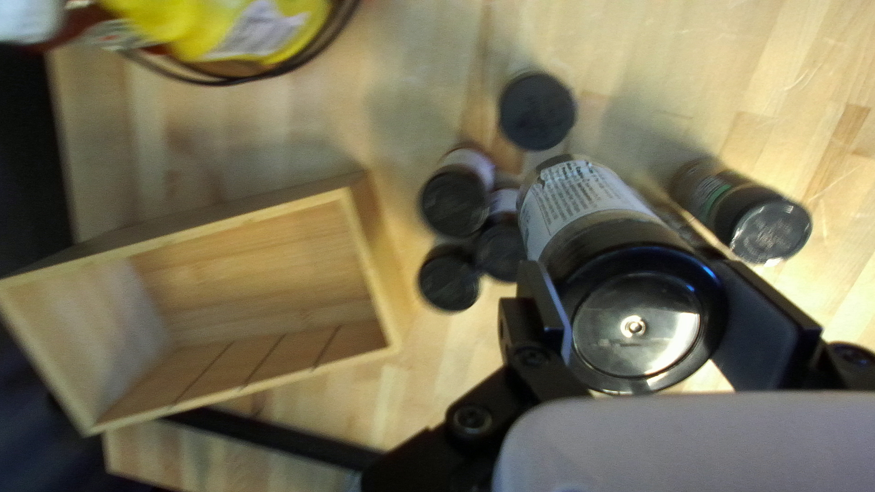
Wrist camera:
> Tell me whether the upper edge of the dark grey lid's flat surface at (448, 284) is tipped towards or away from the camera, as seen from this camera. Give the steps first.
Normal (right, down, forward): x=-0.17, y=0.33, z=-0.93
Result: Towards.
